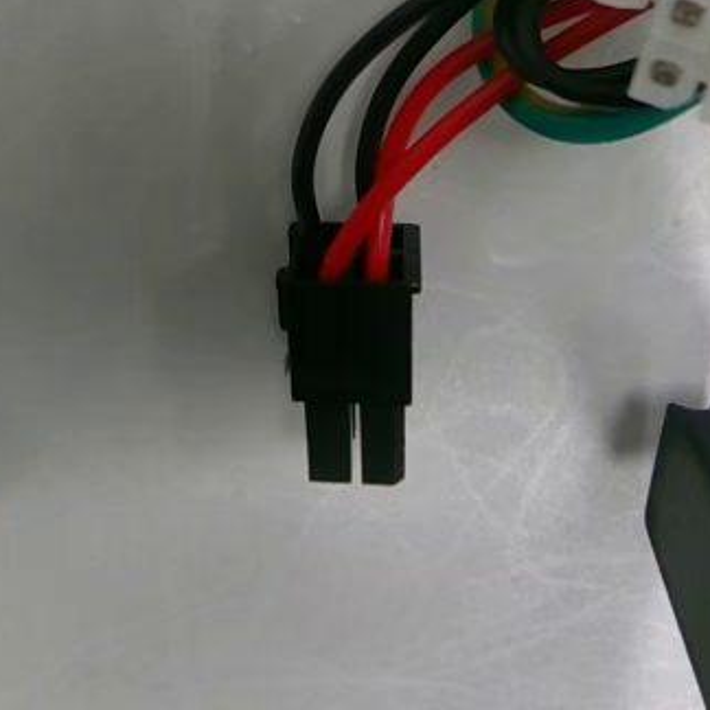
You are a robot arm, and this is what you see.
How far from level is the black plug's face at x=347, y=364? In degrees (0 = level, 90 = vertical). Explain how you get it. Normal (right, down, forward): [0.02, 0.62, -0.79]
Up: [0.10, 0.63, -0.77]
Result: 5 degrees
